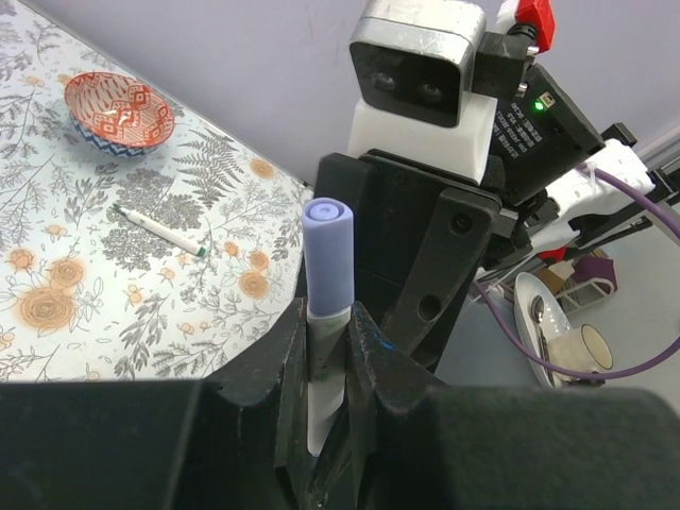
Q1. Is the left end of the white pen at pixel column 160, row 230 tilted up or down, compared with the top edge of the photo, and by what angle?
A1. 28 deg up

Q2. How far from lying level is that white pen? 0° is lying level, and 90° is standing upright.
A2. 1 deg

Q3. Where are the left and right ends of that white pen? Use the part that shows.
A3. column 113, row 205 and column 204, row 254

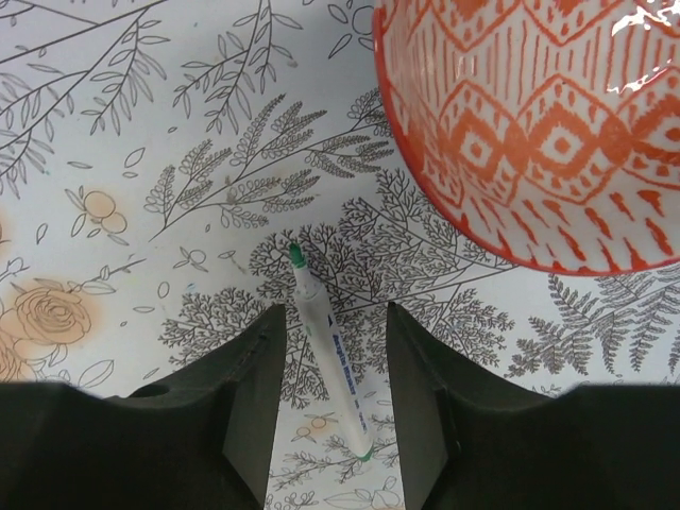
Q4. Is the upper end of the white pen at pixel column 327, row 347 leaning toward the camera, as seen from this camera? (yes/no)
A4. yes

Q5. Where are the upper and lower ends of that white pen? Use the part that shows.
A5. column 293, row 243 and column 365, row 461

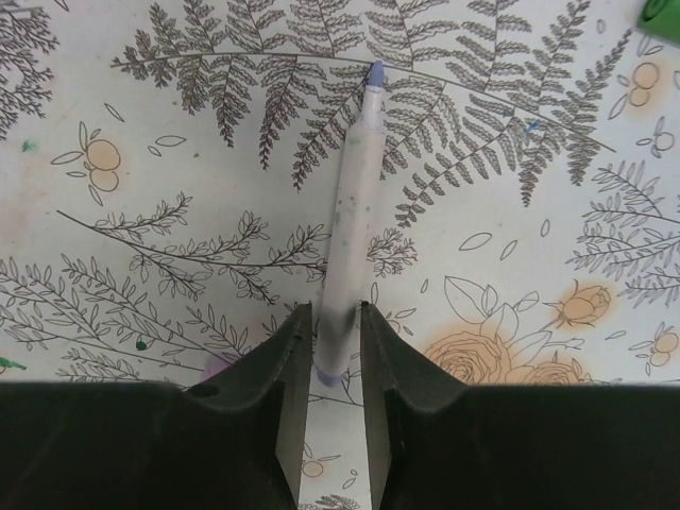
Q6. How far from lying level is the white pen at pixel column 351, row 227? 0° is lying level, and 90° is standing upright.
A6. 2 deg

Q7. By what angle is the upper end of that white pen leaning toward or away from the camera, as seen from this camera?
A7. 15 deg toward

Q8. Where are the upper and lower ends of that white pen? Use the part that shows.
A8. column 377, row 60 and column 327, row 385

